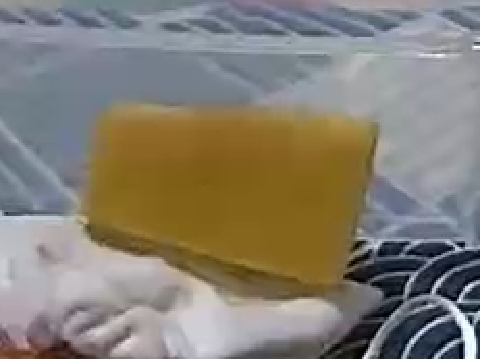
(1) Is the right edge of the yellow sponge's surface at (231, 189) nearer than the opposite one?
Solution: Yep
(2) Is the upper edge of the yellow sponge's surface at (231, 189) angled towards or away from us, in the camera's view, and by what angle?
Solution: 0°
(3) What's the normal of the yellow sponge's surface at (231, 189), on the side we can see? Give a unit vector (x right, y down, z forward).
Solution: (-0.21, -0.01, -0.98)
